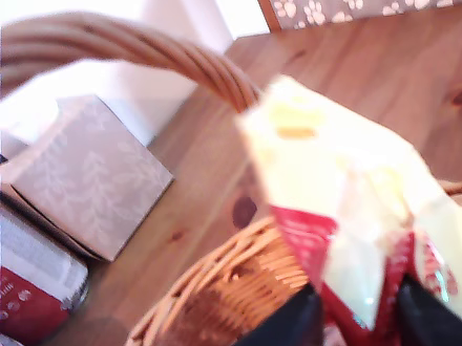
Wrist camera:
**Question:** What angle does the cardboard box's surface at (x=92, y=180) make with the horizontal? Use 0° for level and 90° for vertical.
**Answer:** 89 deg

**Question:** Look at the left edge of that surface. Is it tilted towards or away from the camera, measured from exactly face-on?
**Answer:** towards the camera

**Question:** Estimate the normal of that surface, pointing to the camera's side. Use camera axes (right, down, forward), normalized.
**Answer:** [0.69, 0.03, -0.72]

